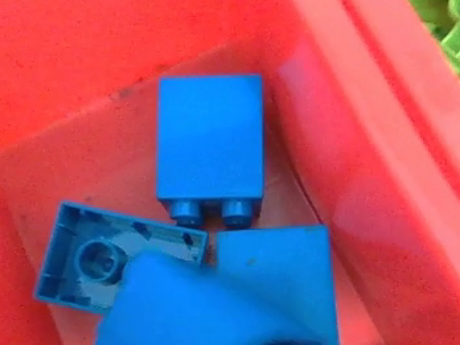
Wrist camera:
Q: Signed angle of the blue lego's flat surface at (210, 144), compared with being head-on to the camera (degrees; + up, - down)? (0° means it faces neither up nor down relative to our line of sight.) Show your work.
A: Normal (right, down, forward): [-0.07, -0.26, -0.96]
Result: 18
